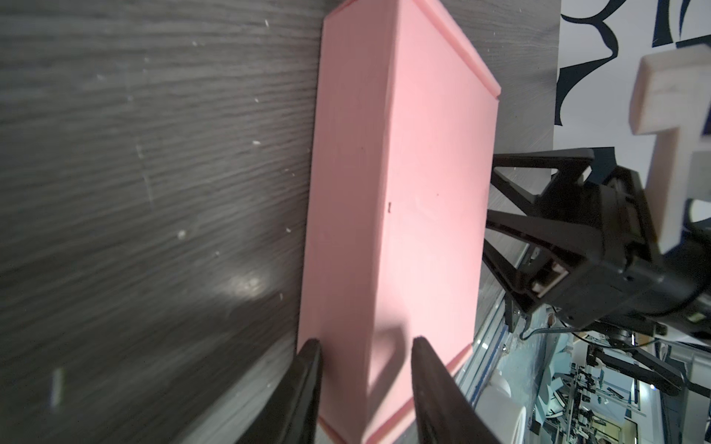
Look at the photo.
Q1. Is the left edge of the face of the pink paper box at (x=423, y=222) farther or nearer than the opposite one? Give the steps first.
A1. Normal (right, down, forward): [0.69, 0.10, -0.72]
Result: nearer

